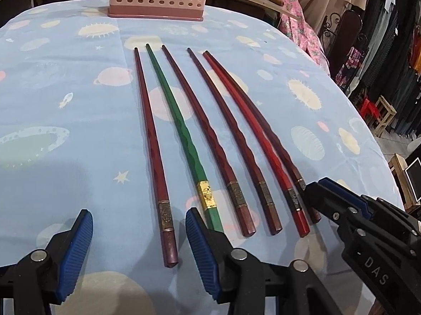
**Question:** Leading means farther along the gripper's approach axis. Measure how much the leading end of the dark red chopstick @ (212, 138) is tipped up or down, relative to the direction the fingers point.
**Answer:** 39 deg up

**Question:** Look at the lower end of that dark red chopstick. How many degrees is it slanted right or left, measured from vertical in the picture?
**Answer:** 25 deg right

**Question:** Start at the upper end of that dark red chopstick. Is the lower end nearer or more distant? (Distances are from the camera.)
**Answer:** nearer

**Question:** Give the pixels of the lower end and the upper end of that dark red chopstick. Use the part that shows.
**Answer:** (250, 236) and (162, 45)

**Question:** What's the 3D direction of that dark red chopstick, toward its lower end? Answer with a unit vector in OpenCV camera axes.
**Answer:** [0.34, 0.81, -0.48]

